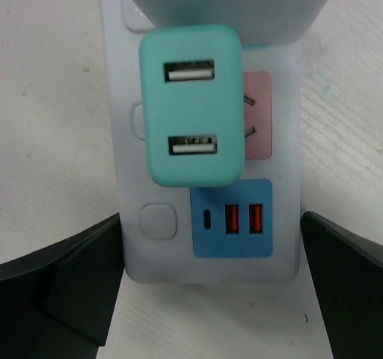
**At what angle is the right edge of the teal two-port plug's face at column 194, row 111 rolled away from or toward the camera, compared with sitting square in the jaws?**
1° toward

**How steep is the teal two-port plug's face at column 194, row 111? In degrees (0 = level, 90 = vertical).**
3°

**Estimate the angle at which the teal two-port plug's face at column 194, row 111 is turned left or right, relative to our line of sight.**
6° left

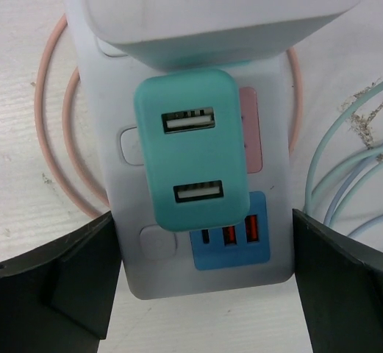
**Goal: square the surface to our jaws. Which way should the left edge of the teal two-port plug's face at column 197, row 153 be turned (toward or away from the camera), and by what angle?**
turn it 4° away from the camera

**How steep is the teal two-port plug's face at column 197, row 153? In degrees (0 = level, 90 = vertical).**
1°

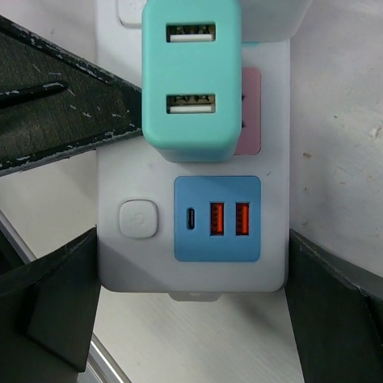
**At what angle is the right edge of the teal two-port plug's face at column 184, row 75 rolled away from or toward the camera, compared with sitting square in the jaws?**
4° toward

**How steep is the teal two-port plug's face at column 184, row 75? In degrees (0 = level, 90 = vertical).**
29°

